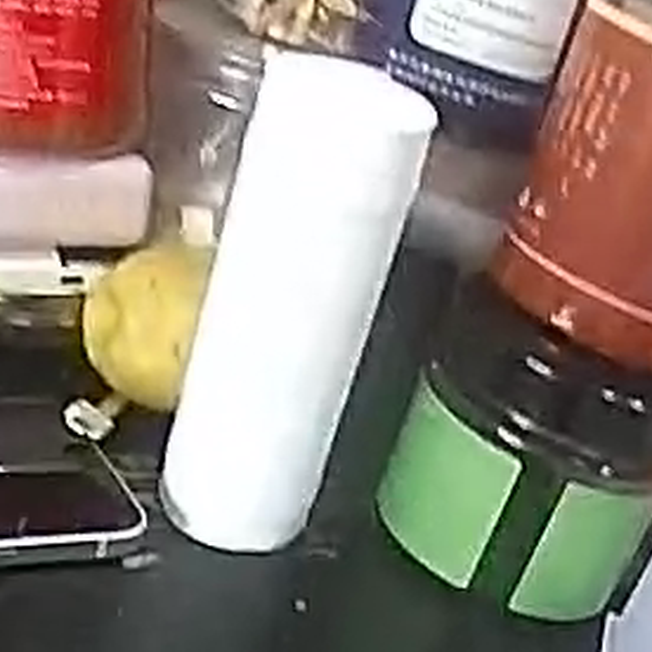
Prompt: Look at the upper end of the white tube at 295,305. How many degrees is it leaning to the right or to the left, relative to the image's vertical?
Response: to the right by 16 deg

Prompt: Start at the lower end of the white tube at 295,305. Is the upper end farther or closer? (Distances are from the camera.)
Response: closer

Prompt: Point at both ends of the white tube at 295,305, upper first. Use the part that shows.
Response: 364,65 and 222,549

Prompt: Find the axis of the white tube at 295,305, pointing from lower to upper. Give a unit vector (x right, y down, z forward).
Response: (0.28, -0.87, -0.41)

